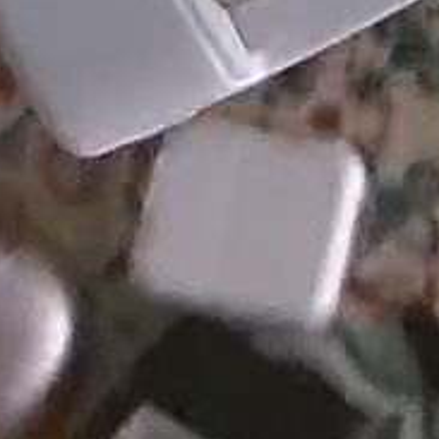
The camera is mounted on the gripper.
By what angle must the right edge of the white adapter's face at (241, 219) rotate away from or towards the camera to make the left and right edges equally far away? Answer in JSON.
{"turn": "away", "degrees": 5}
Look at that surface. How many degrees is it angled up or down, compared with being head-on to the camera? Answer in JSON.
{"direction": "up", "degrees": 6}
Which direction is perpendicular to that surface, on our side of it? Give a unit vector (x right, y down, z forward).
[-0.11, -0.11, -0.99]
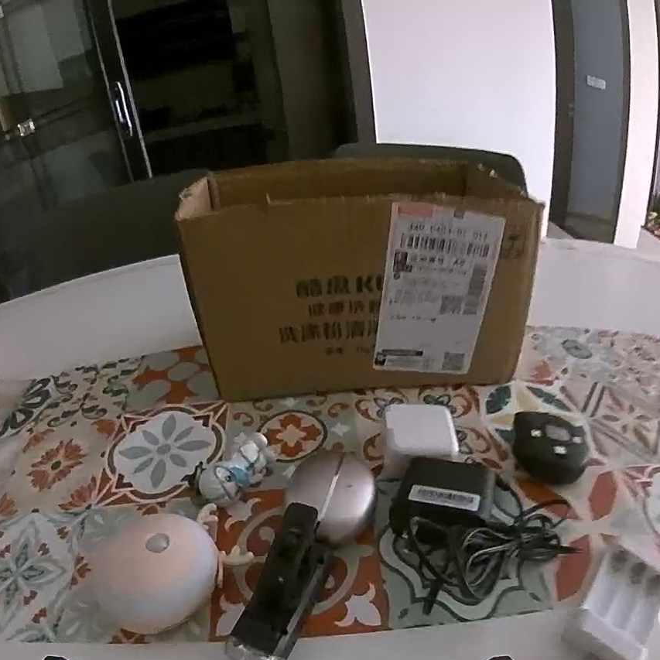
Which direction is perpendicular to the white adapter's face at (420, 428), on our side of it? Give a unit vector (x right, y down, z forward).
[0.00, -0.85, -0.53]
